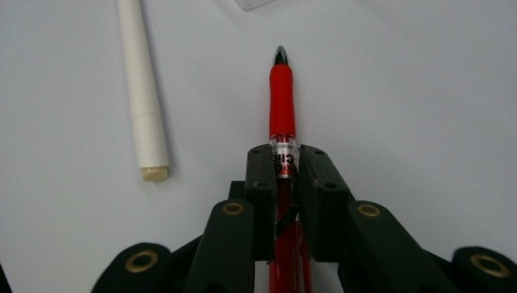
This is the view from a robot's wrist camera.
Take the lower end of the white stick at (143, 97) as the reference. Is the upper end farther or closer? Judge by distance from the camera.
Farther.
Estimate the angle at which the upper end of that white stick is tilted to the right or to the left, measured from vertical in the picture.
Left by 8°.
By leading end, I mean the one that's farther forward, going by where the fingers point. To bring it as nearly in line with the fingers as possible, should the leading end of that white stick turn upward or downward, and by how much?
Turn it down by 44°.
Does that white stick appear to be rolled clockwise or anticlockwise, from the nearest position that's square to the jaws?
Anticlockwise.
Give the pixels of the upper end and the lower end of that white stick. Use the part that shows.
(129, 0) and (156, 181)
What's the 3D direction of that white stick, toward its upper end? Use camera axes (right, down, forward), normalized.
x=-0.31, y=-0.84, z=0.44
